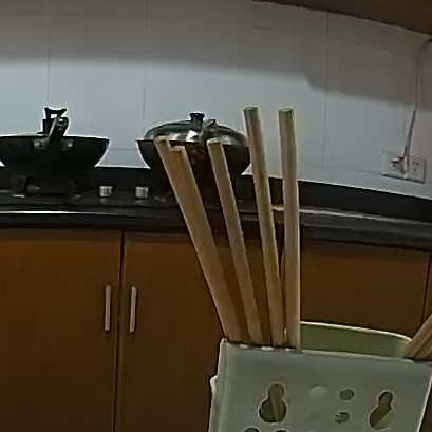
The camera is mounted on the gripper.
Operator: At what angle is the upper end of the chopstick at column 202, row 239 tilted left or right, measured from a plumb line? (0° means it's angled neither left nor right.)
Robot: 21° left
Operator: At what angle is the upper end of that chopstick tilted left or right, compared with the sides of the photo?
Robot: 19° left
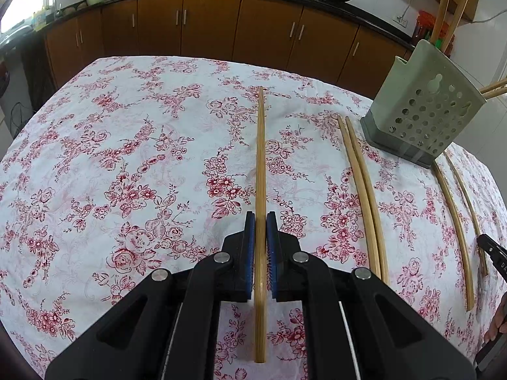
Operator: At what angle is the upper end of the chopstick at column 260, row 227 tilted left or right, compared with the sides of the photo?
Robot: 0°
